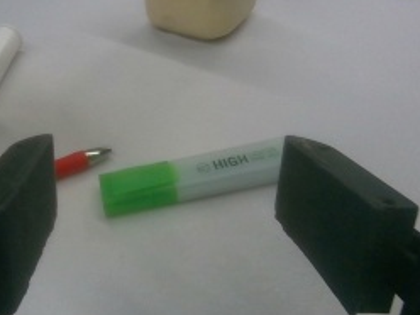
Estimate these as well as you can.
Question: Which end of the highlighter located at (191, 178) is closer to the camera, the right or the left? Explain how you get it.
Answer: Ends: right (287, 157); left (101, 197)
Axis, left to right (right, down, forward): x=0.94, y=-0.21, z=0.26
Result: the left end

